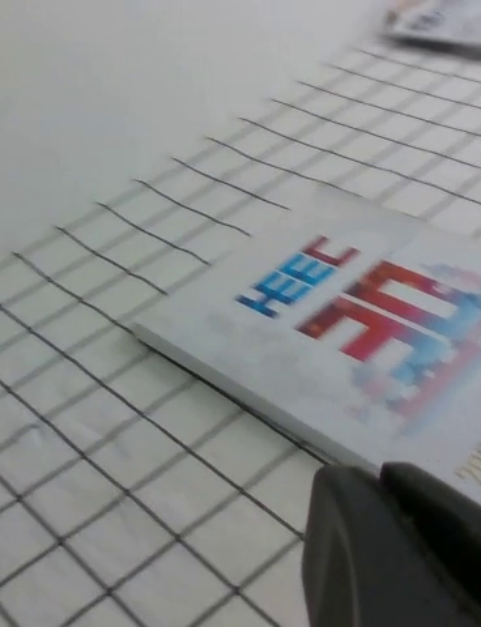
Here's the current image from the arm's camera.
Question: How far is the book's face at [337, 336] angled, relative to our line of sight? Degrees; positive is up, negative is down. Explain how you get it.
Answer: Normal (right, down, forward): [0.01, -0.79, -0.61]
Result: 51

